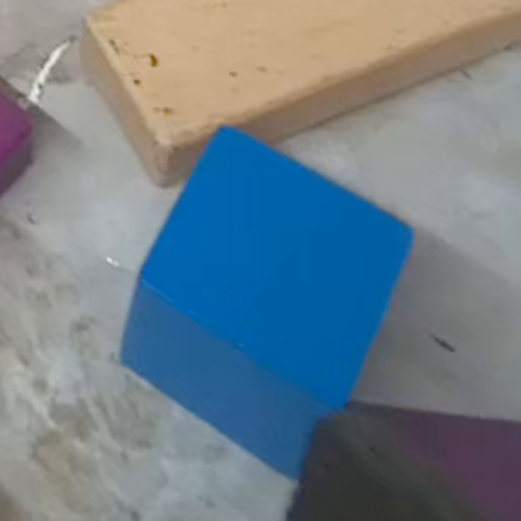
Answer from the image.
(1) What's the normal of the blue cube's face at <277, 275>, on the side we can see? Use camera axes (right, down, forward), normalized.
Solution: x=0.24, y=-0.38, z=-0.89
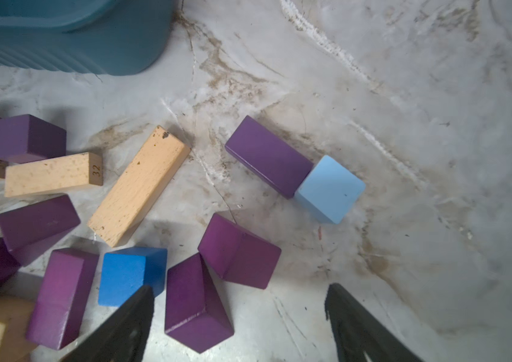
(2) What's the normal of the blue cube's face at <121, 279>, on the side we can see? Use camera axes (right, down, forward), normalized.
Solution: x=0.00, y=-0.12, z=-0.99
